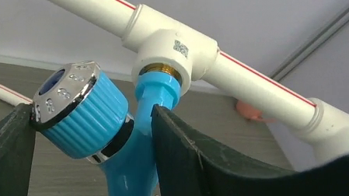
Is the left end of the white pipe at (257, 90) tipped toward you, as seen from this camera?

yes

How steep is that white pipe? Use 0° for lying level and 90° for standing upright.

1°

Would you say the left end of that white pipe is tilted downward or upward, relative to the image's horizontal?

up

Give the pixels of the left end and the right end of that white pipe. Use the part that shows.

(211, 64) and (310, 121)

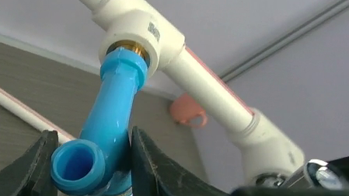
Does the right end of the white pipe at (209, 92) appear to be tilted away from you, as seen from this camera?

yes

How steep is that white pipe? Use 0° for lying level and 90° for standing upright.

2°

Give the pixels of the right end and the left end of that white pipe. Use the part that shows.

(246, 128) and (174, 58)

